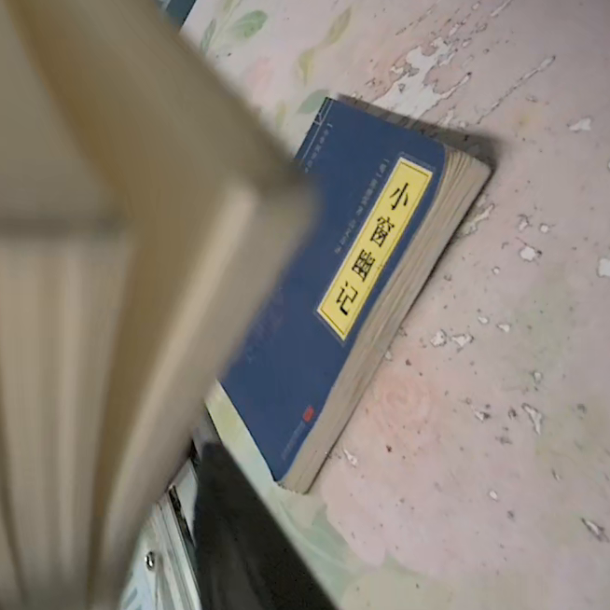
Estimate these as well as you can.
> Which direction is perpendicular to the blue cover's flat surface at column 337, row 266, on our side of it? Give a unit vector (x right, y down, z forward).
x=-0.75, y=-0.28, z=-0.59
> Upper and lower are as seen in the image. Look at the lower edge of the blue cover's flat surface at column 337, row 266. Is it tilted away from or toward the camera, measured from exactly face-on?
toward
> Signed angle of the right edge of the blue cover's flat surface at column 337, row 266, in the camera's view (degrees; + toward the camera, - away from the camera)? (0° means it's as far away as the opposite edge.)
50
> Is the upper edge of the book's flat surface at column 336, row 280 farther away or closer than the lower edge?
farther away
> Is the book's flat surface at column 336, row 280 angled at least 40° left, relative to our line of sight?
yep
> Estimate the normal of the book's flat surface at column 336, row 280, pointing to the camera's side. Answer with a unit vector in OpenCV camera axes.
x=-0.75, y=-0.28, z=-0.59
